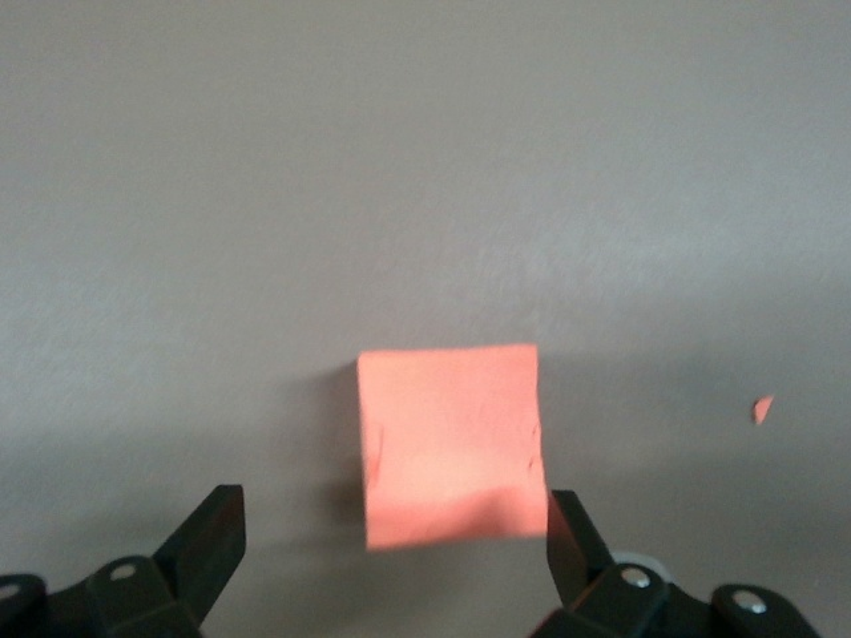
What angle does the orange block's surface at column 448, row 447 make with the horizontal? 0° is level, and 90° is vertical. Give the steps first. Normal (right, down, forward): x=0.11, y=-0.17, z=-0.98
Up: x=0.12, y=-0.09, z=-0.99
Result: 5 deg.
